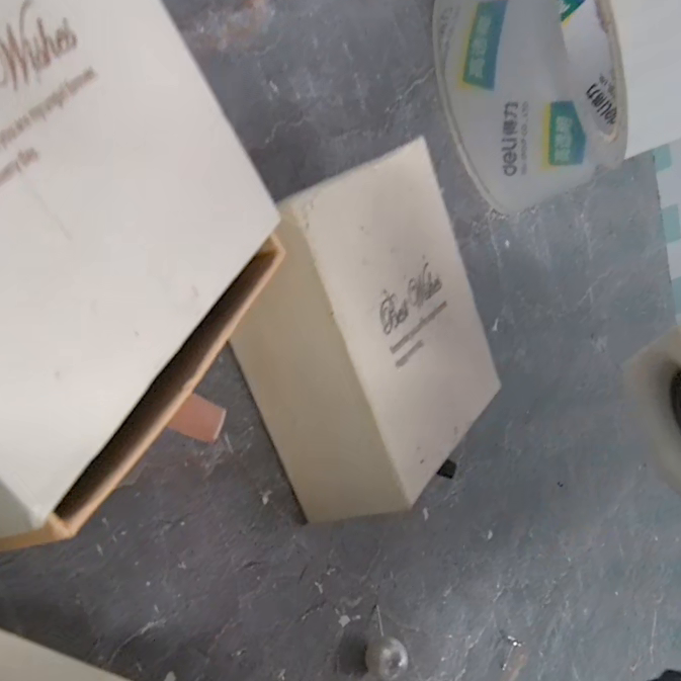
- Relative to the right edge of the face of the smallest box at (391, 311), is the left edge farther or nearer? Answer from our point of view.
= Nearer.
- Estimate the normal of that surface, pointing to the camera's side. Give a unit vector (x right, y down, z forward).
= (0.79, -0.25, -0.56)
